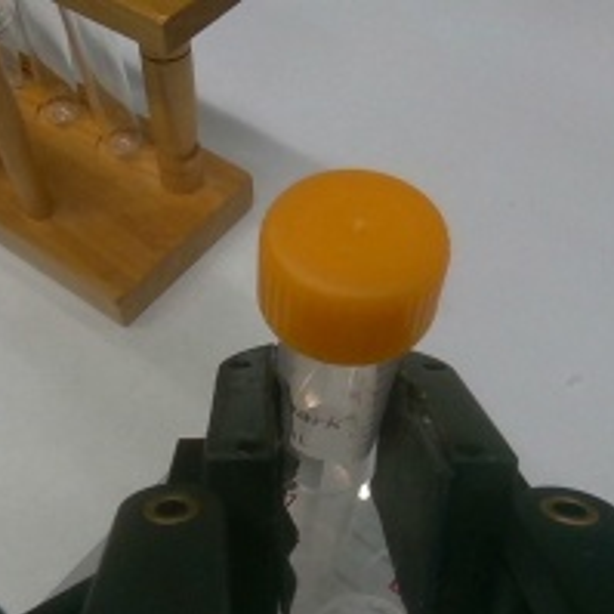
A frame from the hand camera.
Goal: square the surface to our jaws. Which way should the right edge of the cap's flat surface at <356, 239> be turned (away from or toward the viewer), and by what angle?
Turn it away from the viewer by 1 degree
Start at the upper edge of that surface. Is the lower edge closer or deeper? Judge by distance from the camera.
Closer
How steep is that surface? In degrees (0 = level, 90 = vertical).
3 degrees
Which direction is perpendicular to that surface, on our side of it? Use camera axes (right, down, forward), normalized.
(0.04, -0.57, -0.82)
